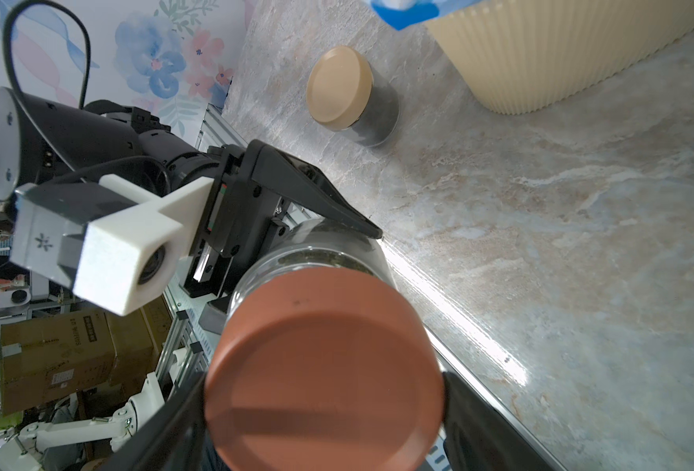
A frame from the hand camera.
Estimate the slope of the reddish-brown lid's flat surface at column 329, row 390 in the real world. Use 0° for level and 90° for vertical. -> 41 deg
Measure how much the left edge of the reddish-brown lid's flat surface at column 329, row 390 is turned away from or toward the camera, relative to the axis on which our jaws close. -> 1 deg toward the camera
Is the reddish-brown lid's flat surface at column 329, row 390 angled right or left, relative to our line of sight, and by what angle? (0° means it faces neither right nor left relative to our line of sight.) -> 1 deg right
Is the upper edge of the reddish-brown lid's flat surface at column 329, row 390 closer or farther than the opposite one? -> closer
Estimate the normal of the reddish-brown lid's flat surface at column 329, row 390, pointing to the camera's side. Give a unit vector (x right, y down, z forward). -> (0.08, 0.25, -0.97)
